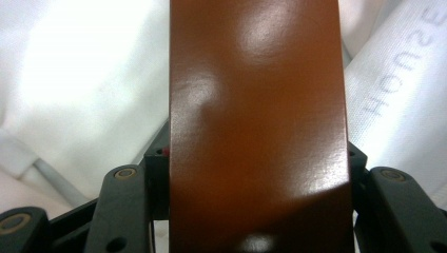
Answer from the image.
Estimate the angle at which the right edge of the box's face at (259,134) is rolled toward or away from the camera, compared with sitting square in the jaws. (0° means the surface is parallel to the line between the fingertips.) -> Toward the camera by 1°.
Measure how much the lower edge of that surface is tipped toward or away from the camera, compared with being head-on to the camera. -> Toward the camera by 4°.
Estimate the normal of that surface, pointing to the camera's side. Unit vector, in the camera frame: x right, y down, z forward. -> [-0.01, -0.11, -0.99]
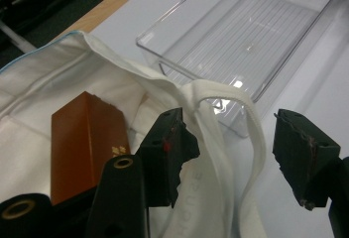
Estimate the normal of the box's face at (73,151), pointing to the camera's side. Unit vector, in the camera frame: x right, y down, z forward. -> [-0.50, -0.36, -0.79]
